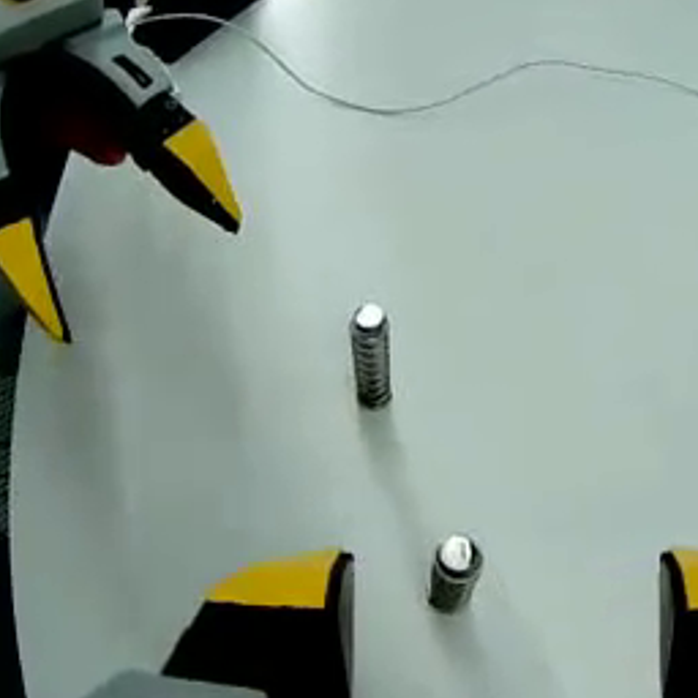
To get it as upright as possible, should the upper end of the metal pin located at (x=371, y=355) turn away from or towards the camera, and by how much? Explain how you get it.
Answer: Ends: upper (x=367, y=303); lower (x=376, y=407)
Axis, lower to upper (right, down, forward): x=-0.08, y=-0.62, z=-0.78
Up: x=-0.07, y=-0.60, z=-0.80
Result: turn it towards the camera by 1°
